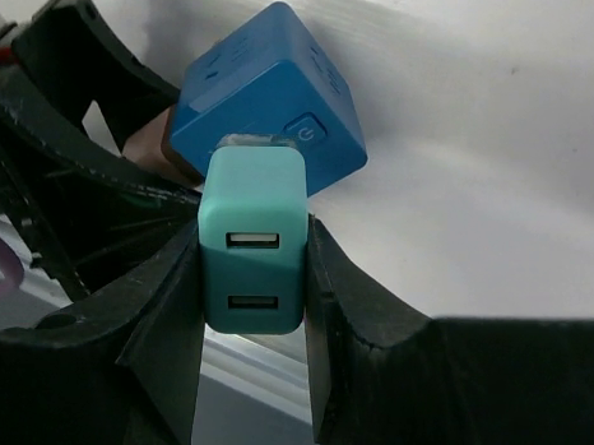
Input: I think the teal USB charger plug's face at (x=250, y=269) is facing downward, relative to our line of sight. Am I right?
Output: yes
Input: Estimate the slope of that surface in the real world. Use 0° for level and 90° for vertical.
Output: 20 degrees
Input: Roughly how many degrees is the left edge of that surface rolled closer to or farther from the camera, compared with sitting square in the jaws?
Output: 1 degree closer to the camera
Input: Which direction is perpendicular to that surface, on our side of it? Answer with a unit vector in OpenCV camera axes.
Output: (0.04, 0.50, -0.86)
